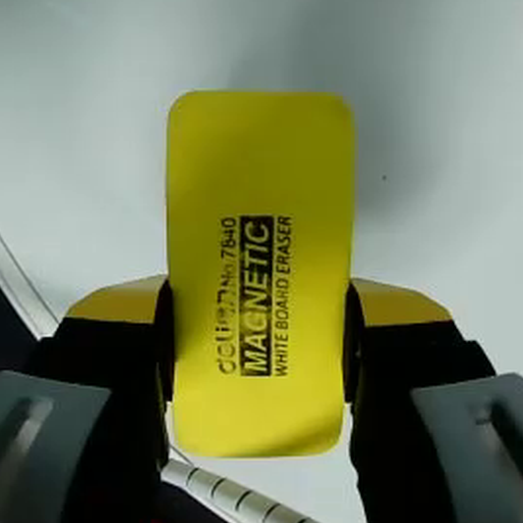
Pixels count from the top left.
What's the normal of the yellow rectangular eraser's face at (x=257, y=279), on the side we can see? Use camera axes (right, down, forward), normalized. x=0.02, y=0.17, z=-0.99
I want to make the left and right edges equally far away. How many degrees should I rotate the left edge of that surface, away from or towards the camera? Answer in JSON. {"turn": "none", "degrees": 0}
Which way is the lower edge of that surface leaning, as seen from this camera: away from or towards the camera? away
